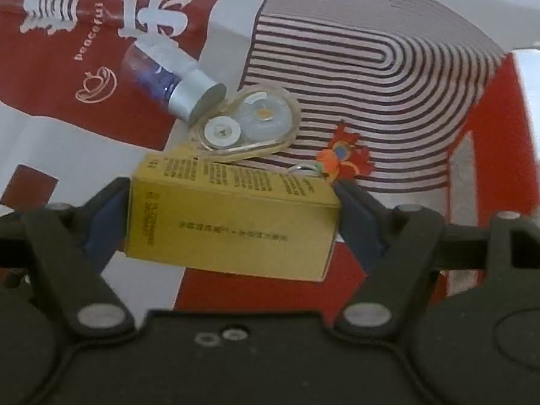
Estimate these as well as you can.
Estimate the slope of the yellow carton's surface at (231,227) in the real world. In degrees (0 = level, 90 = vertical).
48 degrees
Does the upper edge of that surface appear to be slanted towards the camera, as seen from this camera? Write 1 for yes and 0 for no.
1
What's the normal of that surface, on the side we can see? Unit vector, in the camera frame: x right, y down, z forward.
[0.12, 0.42, -0.90]
